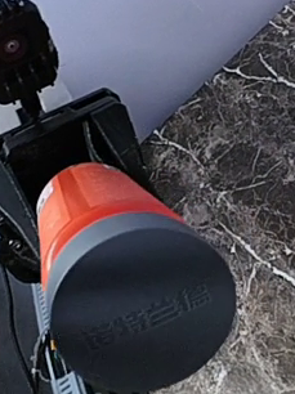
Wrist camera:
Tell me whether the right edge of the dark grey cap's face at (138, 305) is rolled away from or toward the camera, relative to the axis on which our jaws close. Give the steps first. Normal (right, down, forward): [0.22, 0.23, -0.95]
Line between the fingertips: [1.00, 0.00, -0.02]
Result: away from the camera
